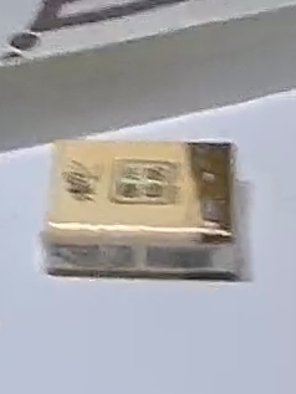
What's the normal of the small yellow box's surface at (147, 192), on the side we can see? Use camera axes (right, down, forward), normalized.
[-0.03, -0.65, -0.76]
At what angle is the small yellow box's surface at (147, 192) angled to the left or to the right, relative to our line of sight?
left by 2 degrees
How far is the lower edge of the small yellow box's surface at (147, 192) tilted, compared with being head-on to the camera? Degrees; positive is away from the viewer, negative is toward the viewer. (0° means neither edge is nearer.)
-41
